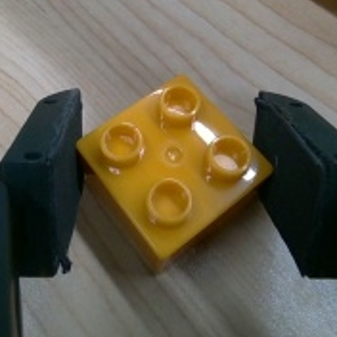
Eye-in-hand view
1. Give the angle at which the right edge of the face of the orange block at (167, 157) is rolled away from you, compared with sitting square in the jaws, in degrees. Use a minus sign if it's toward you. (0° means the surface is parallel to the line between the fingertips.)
0
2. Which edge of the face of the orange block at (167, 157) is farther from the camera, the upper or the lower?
The upper edge.
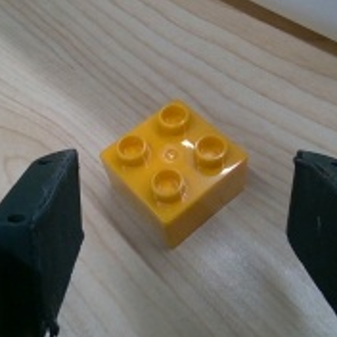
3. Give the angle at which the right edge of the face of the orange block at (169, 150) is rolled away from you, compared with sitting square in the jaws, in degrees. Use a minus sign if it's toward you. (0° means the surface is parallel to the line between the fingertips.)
-6
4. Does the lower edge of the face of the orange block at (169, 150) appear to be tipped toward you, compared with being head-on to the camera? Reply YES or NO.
YES
